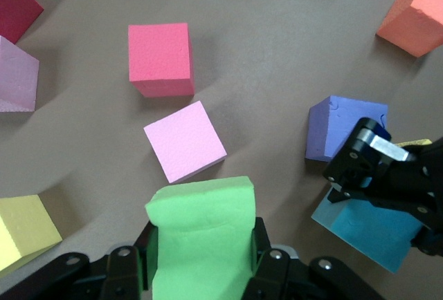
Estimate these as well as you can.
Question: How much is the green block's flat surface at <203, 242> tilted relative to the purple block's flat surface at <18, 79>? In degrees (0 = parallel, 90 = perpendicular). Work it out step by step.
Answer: Normal (right, down, forward): [0.01, 0.00, -1.00]
Other normal: [1.00, 0.01, 0.03]
Result: 89°

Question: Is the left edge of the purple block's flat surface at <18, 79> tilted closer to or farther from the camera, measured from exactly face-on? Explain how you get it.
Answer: Normal (right, down, forward): [1.00, 0.01, 0.03]
Result: closer to the camera

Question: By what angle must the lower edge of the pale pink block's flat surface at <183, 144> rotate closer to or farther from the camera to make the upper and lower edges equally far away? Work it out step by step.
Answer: Normal (right, down, forward): [0.02, -0.09, -1.00]
Result: turn it 6° farther from the camera

